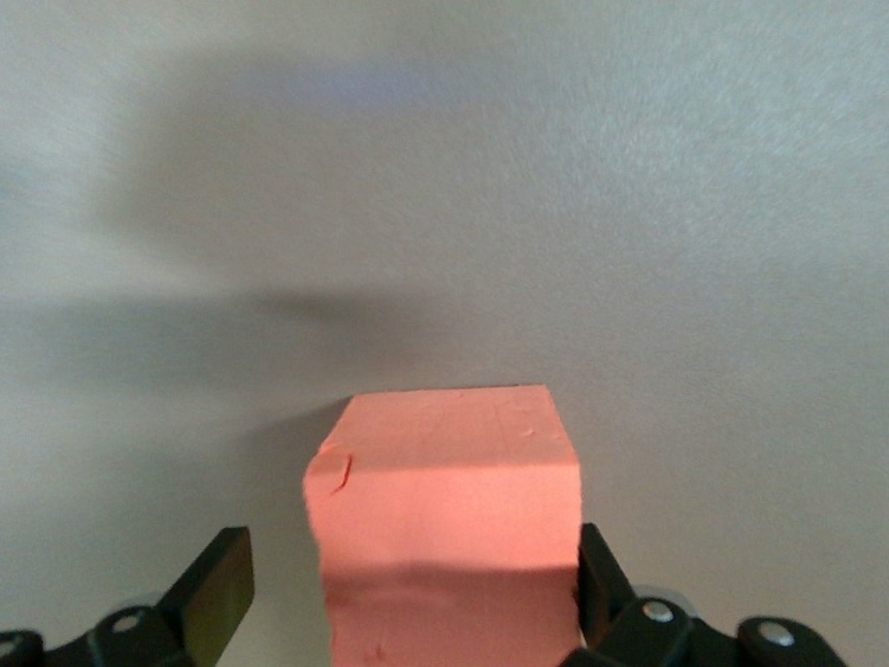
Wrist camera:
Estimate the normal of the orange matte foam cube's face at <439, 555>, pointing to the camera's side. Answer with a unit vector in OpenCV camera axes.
[0.01, 0.20, -0.98]
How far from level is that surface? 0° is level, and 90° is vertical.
3 deg.
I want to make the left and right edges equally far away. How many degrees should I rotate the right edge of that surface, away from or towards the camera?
0 deg.
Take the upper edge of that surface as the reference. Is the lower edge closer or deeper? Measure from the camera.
Deeper.
